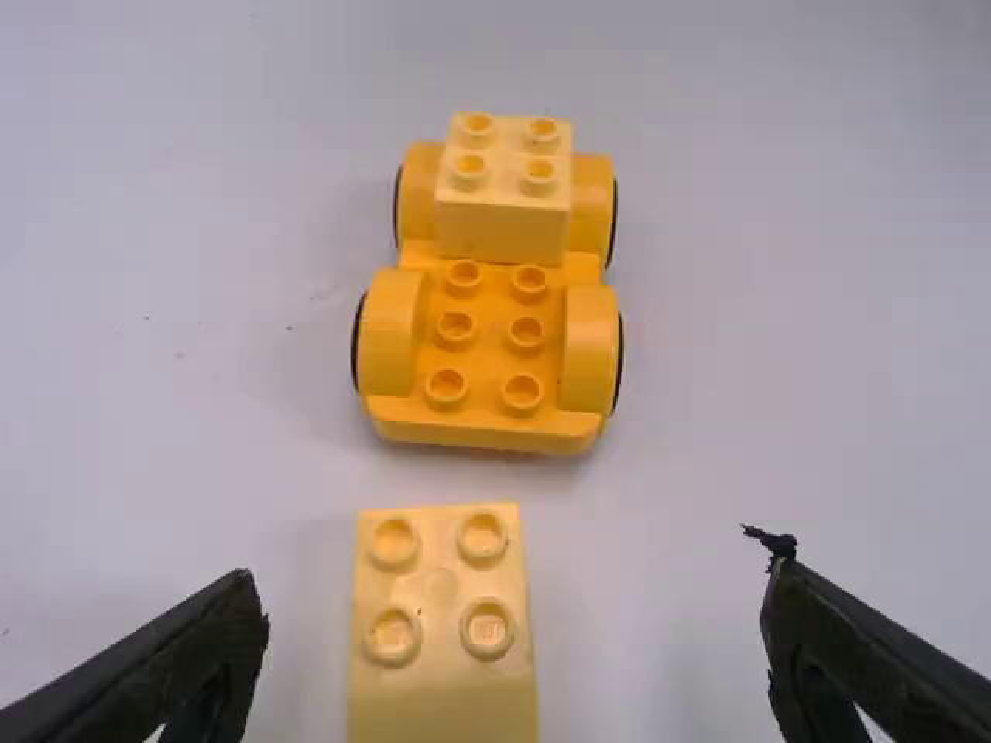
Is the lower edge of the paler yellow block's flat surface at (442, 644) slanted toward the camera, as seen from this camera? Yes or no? yes
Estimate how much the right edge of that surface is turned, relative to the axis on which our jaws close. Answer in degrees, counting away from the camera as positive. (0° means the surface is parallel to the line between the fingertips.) 1
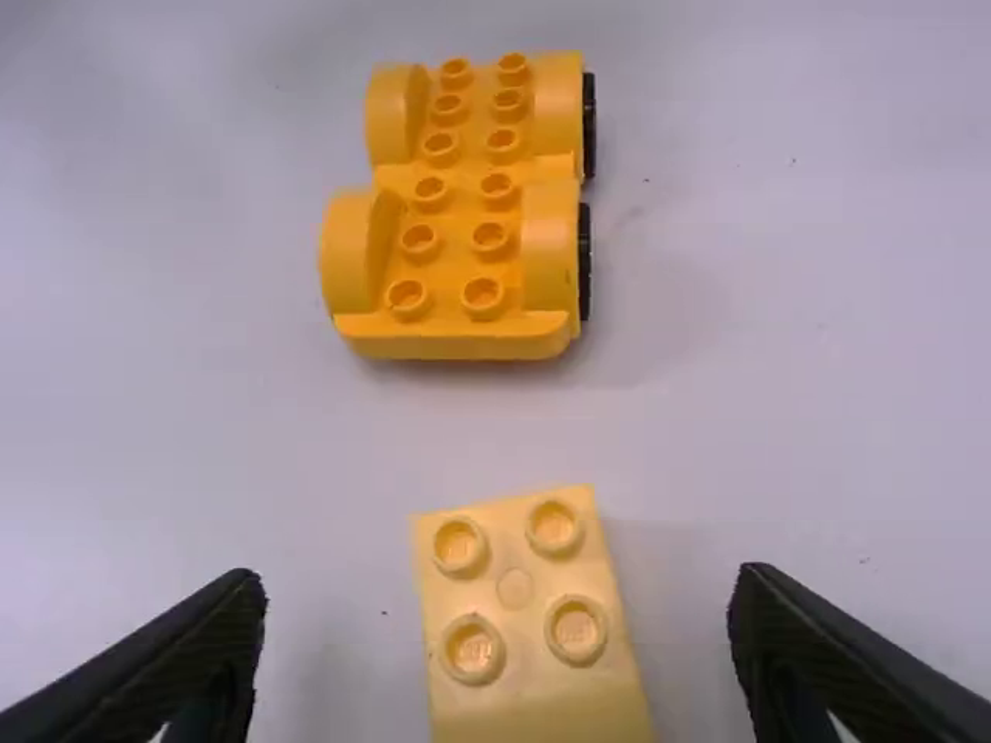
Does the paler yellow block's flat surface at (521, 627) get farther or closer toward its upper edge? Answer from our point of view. farther
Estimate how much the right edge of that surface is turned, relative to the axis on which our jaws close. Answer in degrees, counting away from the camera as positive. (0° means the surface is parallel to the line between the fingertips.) -5
